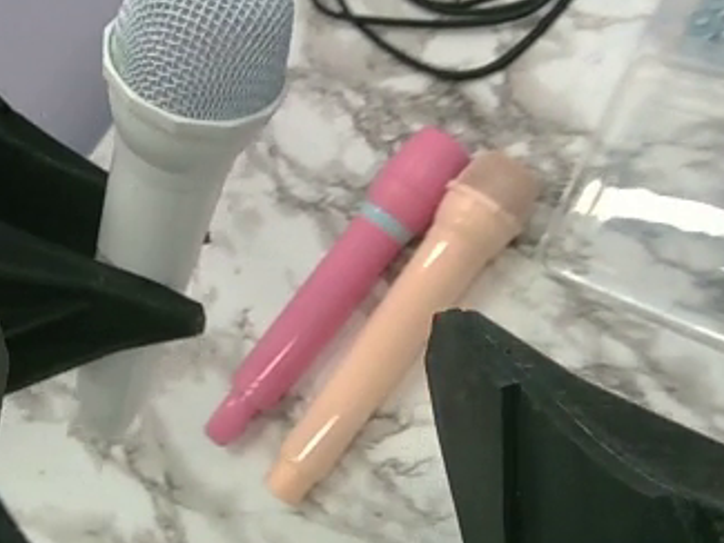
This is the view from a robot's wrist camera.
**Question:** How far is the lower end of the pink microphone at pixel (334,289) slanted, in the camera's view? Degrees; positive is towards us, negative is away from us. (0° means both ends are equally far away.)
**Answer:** -5

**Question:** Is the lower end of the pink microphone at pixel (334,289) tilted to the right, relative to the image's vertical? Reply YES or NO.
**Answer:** NO

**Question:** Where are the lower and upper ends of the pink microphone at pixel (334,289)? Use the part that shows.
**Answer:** (215,442) and (452,136)

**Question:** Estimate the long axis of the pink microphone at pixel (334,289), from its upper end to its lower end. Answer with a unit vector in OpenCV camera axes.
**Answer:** [-0.61, 0.79, 0.04]

